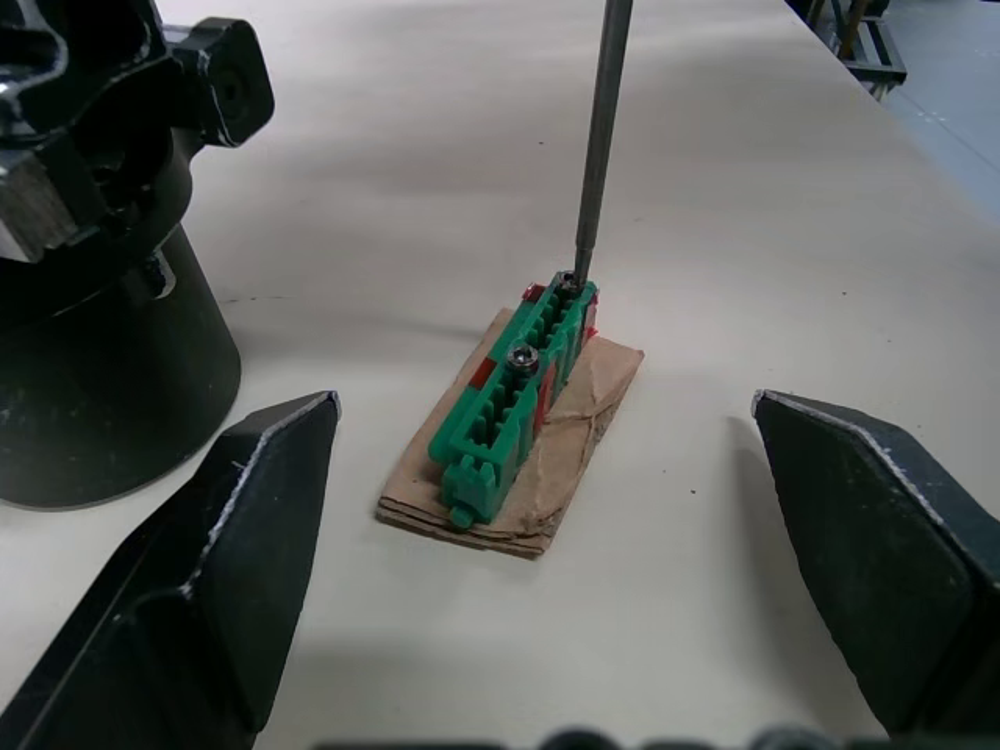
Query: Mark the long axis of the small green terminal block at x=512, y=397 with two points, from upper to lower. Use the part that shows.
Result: x=579, y=275 and x=444, y=519
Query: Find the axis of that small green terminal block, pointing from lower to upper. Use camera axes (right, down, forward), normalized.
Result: (0.42, -0.72, 0.56)
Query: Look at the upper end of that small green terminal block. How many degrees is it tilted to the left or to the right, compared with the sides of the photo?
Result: 29° right
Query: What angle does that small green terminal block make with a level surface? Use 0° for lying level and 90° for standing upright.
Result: 4°
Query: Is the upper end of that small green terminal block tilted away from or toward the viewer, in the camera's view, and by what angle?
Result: 34° away
